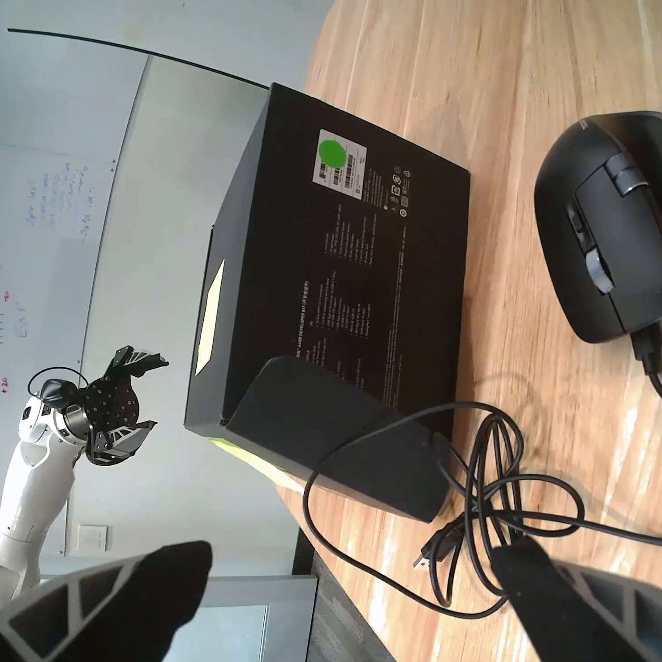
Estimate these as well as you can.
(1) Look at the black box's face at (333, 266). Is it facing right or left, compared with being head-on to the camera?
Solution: right
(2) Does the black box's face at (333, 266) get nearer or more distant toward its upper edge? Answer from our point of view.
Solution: more distant
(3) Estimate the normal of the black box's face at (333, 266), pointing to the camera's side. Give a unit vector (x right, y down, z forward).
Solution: [0.41, -0.21, -0.89]
